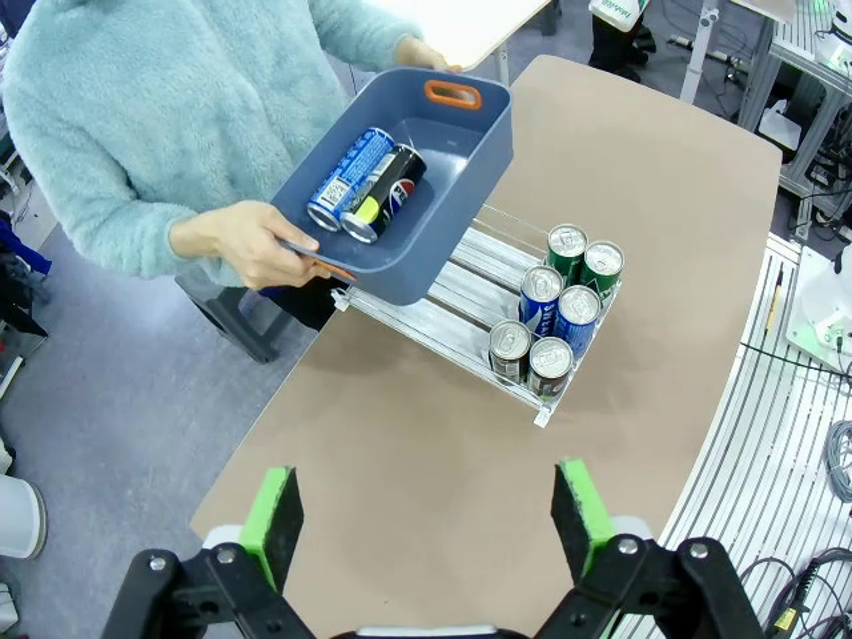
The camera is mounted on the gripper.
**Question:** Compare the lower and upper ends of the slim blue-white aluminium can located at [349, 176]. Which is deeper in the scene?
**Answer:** Upper

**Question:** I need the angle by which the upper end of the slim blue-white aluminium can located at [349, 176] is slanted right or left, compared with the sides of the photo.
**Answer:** 37 degrees right

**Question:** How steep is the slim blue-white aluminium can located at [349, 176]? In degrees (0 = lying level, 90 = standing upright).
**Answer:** 5 degrees

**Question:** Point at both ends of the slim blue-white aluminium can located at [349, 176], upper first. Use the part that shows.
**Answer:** [384, 131] and [315, 222]

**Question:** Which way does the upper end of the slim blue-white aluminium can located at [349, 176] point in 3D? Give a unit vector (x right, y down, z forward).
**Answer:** (0.51, -0.84, 0.20)

